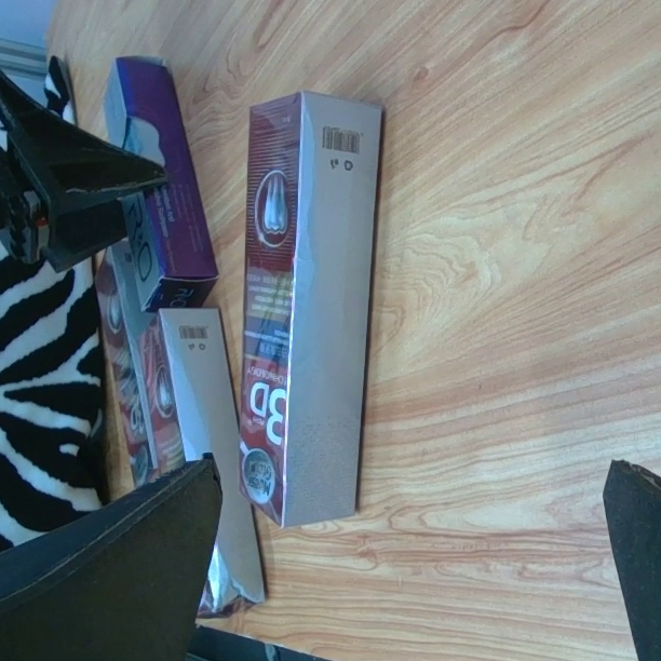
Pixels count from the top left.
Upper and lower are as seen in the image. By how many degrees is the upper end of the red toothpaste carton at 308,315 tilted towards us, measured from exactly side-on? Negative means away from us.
8

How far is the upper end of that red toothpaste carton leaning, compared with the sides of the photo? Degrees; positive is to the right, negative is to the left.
5

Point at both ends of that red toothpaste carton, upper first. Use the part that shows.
327,94 and 290,525

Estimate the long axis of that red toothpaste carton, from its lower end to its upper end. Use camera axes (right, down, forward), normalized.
x=0.10, y=-0.98, z=-0.15

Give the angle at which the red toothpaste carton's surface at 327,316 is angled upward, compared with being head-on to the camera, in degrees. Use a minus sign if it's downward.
-8

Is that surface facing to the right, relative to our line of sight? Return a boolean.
True

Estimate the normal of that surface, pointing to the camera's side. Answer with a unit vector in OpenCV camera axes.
x=0.45, y=0.14, z=-0.88

